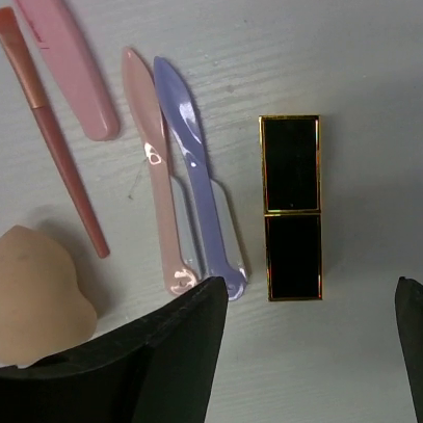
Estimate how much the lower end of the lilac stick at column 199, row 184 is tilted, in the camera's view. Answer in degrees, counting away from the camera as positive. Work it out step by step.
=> Ends: lower column 229, row 301; upper column 166, row 55
Axis, upper to lower (right, down, forward): (0.24, 0.96, 0.14)
Result: 5
